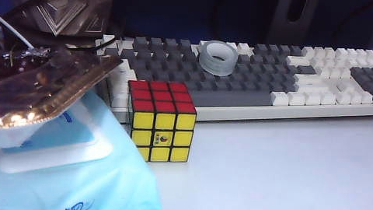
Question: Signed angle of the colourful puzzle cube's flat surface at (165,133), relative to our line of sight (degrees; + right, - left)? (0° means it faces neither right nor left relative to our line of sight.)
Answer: 5

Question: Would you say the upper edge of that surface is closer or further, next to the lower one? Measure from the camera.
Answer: Closer.

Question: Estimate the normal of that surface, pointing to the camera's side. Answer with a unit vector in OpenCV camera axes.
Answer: x=0.11, y=0.59, z=-0.80

